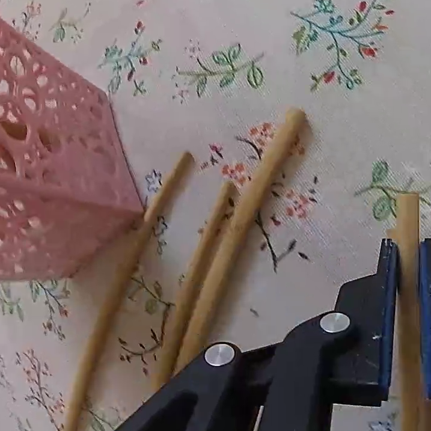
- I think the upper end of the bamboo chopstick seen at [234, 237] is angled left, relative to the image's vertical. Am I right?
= No.
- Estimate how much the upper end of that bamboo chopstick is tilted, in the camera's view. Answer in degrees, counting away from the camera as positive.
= -13
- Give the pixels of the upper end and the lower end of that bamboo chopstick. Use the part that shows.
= [299, 109] and [183, 369]
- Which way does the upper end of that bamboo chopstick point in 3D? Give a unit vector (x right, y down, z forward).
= x=0.43, y=-0.89, z=-0.16
